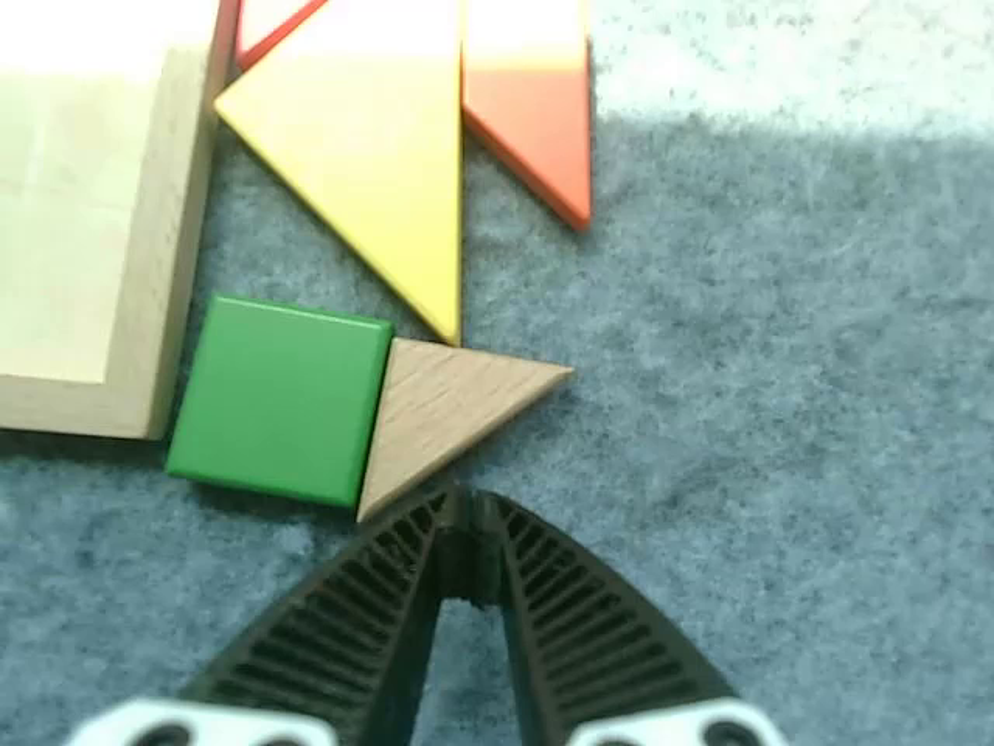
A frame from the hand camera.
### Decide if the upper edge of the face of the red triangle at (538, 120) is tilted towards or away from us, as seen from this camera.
away

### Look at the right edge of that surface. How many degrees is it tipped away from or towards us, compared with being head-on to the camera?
4 degrees away

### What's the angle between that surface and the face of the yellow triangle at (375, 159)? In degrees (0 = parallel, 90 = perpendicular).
1 degree

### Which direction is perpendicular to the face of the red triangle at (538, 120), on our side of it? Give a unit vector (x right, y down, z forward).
x=0.01, y=-0.17, z=-0.99

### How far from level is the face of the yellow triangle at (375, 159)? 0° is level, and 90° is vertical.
1 degree

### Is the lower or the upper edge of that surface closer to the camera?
lower

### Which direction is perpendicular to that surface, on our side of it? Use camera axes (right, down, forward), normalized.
x=0.00, y=-0.17, z=-0.98

